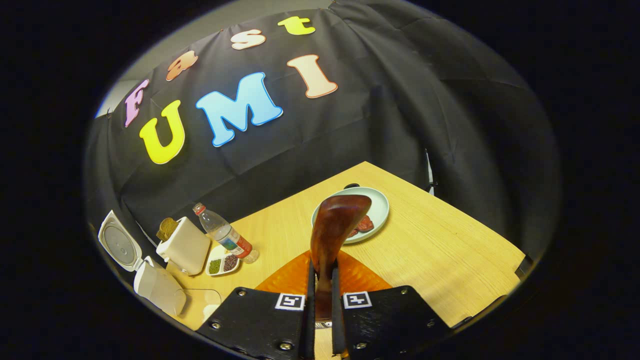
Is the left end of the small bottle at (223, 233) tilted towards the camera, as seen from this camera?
Yes.

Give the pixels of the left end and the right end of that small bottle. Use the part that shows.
(195, 205) and (255, 259)

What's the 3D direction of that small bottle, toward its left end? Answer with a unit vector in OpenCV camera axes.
x=-0.50, y=-0.80, z=-0.34

